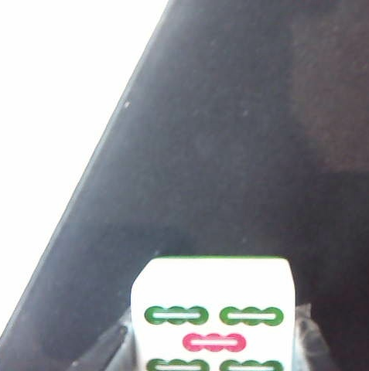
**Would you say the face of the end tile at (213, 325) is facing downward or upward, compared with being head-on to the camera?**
Downward

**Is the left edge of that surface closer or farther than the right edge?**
Farther

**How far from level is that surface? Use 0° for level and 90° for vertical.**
2 deg

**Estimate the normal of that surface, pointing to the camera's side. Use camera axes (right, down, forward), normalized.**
[-0.22, 0.19, -0.96]

